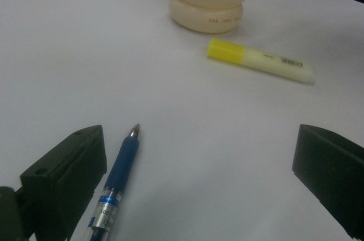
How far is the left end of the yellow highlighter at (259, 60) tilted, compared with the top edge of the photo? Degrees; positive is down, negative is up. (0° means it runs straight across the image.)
-16

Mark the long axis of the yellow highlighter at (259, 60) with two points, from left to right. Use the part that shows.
(208, 46) and (316, 77)

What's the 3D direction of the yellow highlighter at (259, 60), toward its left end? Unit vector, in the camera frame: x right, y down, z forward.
[-0.95, -0.31, 0.10]

